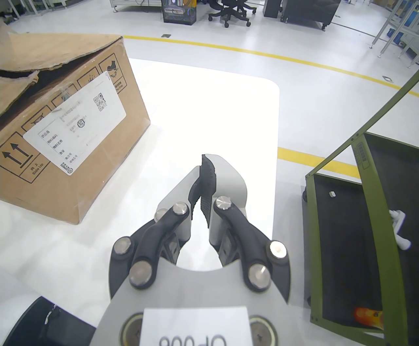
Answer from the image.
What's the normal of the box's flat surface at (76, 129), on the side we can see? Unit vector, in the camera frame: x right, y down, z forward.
[0.94, 0.31, -0.12]
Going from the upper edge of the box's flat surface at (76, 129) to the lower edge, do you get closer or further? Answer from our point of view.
further
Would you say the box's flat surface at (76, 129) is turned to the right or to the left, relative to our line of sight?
to the right
